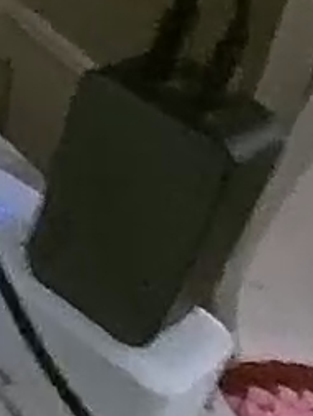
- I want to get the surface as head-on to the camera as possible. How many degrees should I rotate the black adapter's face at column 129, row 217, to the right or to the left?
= Turn it to the right by 29°
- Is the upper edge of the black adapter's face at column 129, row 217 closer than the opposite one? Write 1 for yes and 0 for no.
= 1
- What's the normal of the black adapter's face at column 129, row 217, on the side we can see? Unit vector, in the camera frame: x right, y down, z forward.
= [-0.44, 0.31, -0.84]
